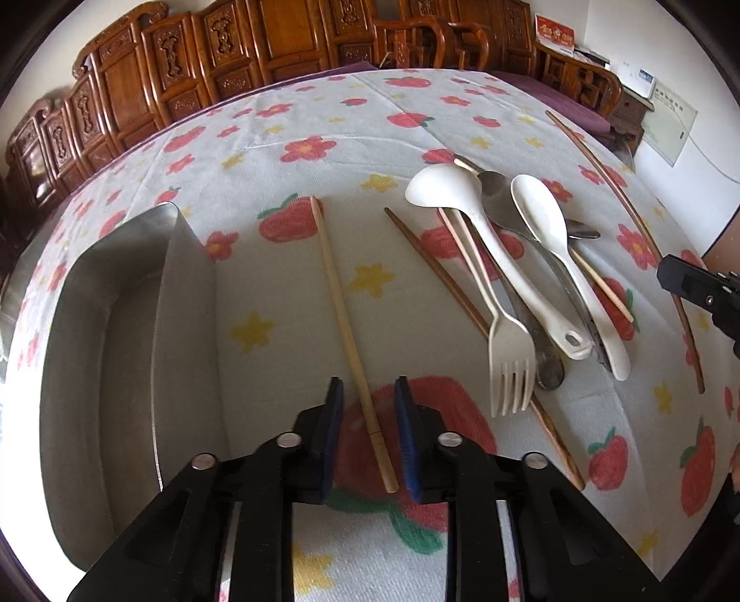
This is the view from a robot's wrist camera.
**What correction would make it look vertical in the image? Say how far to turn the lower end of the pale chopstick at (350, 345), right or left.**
Turn it 15° left.

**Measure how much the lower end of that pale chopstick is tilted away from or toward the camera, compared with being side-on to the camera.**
33° toward.

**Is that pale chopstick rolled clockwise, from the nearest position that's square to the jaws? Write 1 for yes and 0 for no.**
0

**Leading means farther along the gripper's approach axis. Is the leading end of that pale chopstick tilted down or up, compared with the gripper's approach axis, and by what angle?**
45° up.

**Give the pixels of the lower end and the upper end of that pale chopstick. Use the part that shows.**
(392, 492) and (313, 196)

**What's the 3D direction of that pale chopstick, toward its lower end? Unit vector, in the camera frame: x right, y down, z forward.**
[0.26, 0.81, -0.52]

